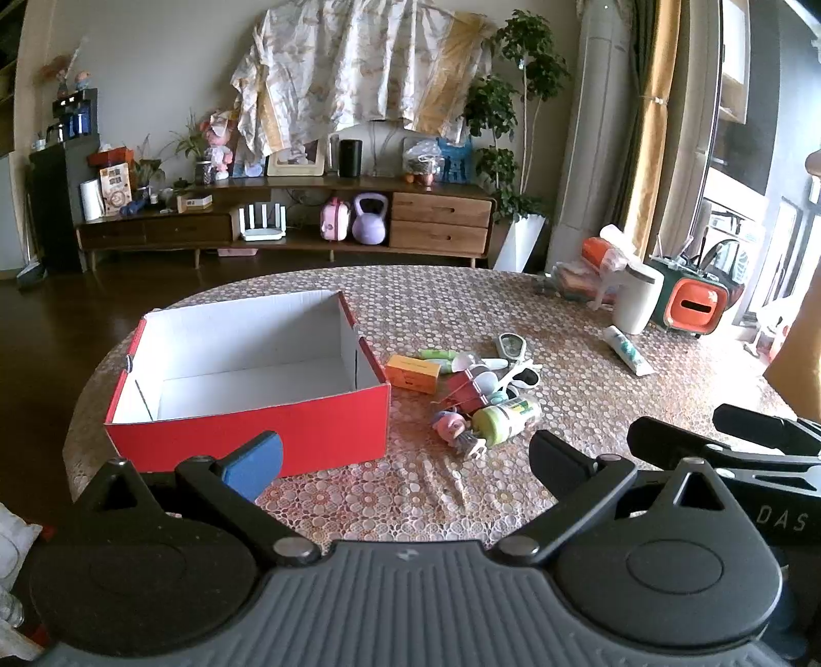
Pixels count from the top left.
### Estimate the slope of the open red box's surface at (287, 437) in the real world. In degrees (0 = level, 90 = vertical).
87°

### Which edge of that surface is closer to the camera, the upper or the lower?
upper

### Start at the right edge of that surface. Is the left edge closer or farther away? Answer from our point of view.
closer

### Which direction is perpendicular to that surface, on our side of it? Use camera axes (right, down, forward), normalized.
x=0.38, y=0.55, z=-0.74

